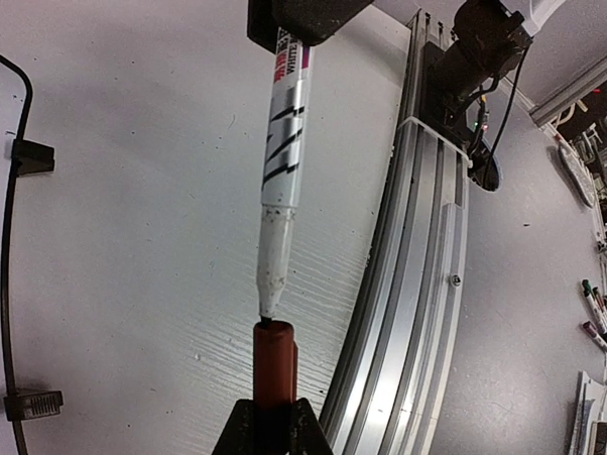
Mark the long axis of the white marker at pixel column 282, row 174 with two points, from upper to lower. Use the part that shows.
column 297, row 30 and column 266, row 317
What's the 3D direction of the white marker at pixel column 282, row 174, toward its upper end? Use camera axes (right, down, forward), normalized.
x=0.12, y=-0.99, z=-0.10
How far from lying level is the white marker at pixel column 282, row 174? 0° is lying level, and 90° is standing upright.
30 degrees
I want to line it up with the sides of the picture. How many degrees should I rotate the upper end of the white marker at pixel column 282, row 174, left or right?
Turn it 6 degrees left
